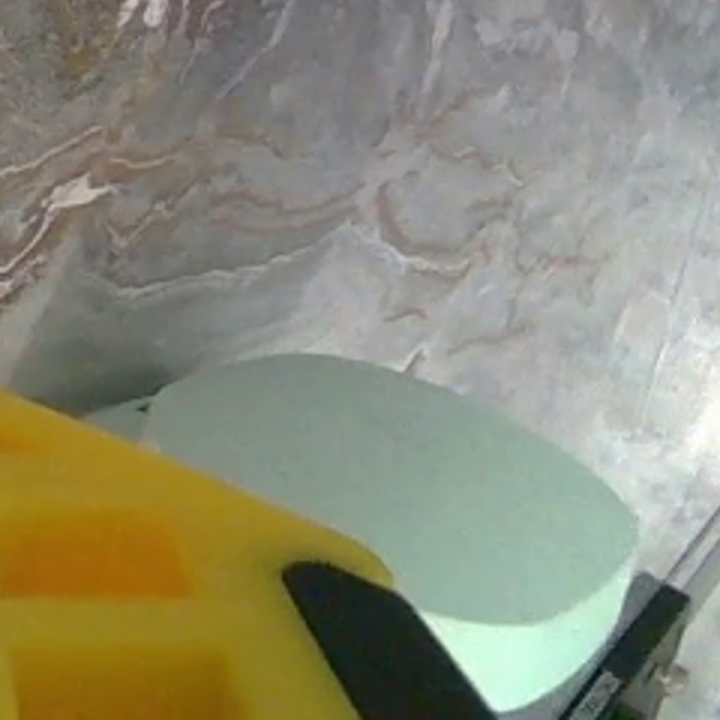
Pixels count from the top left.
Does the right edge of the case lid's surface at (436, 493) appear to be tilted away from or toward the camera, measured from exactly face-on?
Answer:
Away.
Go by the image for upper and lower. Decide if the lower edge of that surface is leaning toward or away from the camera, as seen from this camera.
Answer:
Toward.
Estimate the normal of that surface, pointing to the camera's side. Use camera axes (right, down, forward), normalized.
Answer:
(0.28, -0.87, -0.41)
